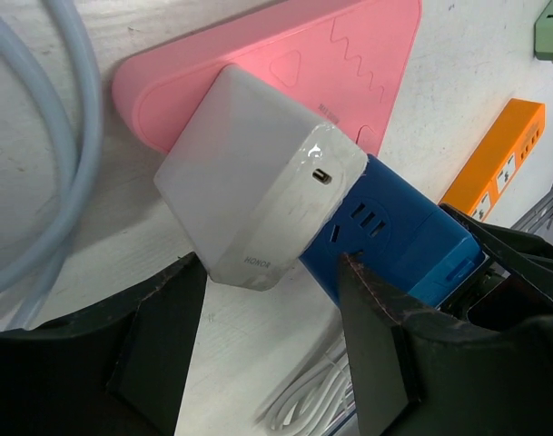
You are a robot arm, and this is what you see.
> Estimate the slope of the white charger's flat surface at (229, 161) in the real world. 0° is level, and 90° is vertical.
79°.
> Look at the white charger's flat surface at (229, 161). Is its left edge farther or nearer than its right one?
Farther.
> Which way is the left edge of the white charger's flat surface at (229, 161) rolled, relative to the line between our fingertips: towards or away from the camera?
Away.
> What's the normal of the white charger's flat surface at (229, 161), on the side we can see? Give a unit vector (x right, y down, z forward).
[-0.55, -0.13, -0.83]
